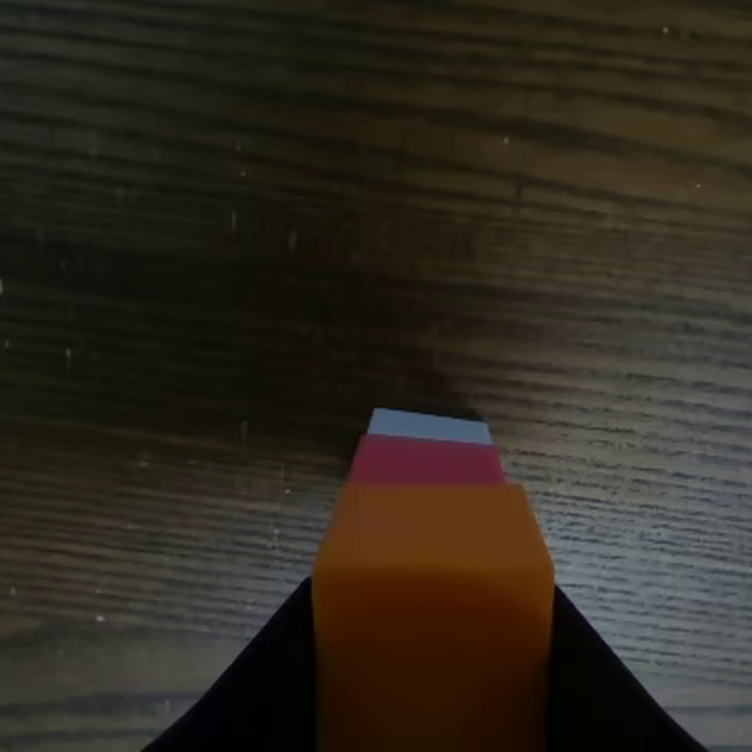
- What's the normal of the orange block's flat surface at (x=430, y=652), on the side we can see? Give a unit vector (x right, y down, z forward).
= x=-0.03, y=0.10, z=-0.99
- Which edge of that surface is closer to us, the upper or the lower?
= Upper
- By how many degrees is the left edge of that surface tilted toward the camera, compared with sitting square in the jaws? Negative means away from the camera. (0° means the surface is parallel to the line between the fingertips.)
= 6
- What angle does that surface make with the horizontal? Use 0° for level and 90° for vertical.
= 6°
